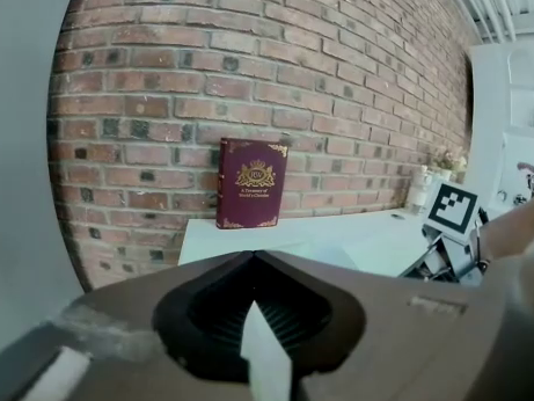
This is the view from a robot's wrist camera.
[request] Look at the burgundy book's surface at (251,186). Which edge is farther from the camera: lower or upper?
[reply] lower
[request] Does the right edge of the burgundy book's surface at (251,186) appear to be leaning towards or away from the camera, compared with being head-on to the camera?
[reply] away
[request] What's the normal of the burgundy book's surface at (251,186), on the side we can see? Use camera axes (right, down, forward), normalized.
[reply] (0.36, 0.37, -0.85)
